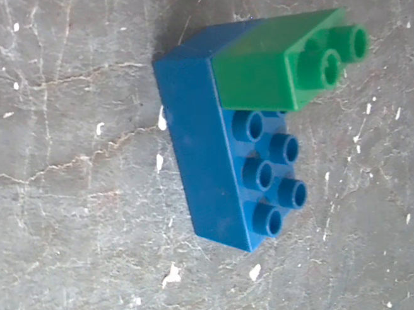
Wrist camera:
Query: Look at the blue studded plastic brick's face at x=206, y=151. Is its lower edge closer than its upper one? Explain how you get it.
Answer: Normal (right, down, forward): x=-0.50, y=0.46, z=-0.74
Result: no
